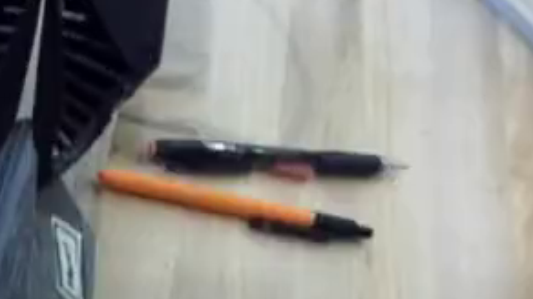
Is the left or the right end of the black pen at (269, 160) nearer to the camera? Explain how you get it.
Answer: Ends: left (148, 154); right (405, 168)
Axis, right to left (right, down, forward): [-0.88, -0.09, -0.46]
Result: Left
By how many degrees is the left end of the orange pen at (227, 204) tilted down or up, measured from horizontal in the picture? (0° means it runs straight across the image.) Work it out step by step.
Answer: Ends: left (99, 173); right (369, 239)
Result: Up by 14 deg
